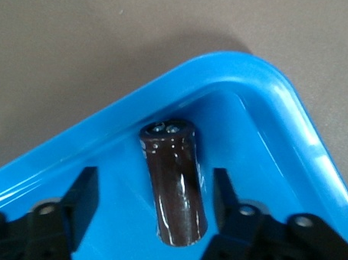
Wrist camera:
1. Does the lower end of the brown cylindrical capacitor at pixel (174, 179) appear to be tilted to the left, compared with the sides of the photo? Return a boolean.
False
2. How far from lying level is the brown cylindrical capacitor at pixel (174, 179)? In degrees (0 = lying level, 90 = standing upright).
2°.
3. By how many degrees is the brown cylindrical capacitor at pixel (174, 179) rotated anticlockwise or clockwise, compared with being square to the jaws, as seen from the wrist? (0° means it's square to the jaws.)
Anticlockwise by 7°.
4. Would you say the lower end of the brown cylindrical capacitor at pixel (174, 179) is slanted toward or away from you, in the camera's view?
Away.
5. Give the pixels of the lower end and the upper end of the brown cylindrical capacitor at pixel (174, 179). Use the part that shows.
(185, 245) and (165, 121)
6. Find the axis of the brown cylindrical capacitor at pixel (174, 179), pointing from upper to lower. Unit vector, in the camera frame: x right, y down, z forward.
(0.15, 0.94, 0.30)
